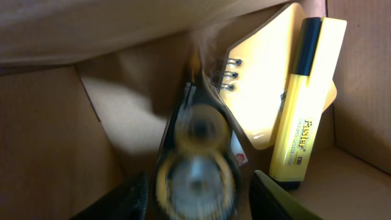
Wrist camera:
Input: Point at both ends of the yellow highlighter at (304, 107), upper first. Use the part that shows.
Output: (327, 18) and (282, 187)
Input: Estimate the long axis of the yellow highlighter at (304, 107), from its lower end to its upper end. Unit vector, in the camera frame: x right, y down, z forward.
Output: (0.09, -0.95, -0.30)
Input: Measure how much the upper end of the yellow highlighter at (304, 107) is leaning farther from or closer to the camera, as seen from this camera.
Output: closer by 13 degrees
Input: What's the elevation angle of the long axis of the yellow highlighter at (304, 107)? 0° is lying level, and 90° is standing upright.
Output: 1 degree
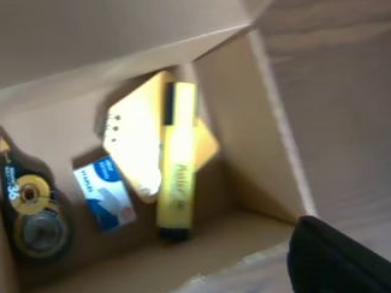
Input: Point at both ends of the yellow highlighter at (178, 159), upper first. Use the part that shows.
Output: (182, 82) and (173, 240)
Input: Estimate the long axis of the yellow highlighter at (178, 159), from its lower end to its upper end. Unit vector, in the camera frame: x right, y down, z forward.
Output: (0.07, -1.00, -0.02)
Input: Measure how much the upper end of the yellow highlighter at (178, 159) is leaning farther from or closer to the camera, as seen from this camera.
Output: closer by 3 degrees
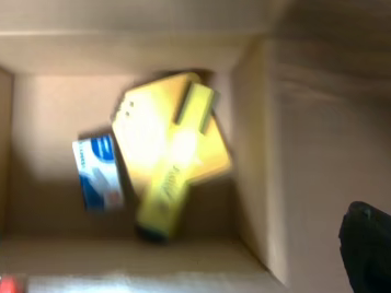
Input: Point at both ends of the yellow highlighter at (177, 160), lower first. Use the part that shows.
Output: (149, 239) and (204, 85)
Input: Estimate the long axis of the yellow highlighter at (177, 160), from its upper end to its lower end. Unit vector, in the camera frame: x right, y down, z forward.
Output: (-0.34, 0.94, 0.02)
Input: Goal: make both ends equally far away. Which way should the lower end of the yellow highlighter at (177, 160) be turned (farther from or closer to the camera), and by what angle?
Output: turn it closer to the camera by 4 degrees
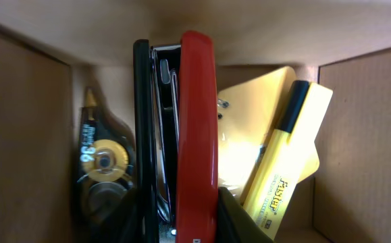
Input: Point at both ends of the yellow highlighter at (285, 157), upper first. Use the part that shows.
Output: (315, 83) and (256, 230)
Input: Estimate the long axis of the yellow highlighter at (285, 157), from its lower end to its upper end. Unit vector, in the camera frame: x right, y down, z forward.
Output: (0.34, -0.94, -0.05)
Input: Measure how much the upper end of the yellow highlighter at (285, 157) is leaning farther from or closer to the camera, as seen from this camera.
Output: closer by 4 degrees
